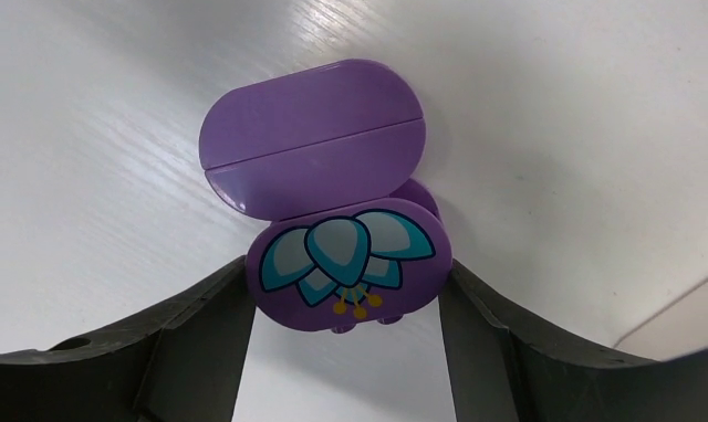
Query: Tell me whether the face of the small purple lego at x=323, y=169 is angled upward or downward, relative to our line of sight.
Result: down
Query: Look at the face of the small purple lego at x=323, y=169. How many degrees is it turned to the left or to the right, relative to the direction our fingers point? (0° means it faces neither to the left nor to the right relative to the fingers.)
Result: left by 1°
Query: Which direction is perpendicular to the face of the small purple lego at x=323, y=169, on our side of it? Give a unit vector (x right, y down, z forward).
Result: [-0.05, 0.33, -0.94]
